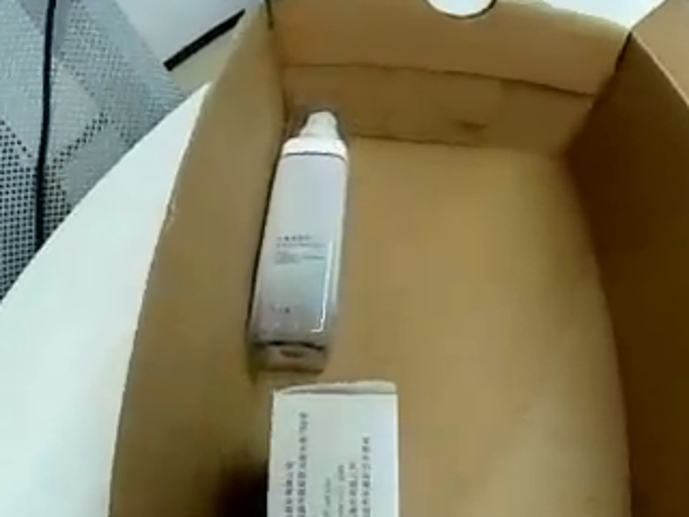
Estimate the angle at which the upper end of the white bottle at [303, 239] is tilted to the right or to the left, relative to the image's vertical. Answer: to the right by 8 deg
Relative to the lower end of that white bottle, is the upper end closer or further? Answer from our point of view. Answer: further
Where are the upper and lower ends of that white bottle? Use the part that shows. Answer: [322, 112] and [286, 369]
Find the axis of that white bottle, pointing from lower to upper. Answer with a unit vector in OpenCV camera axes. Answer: (0.07, -0.86, 0.51)
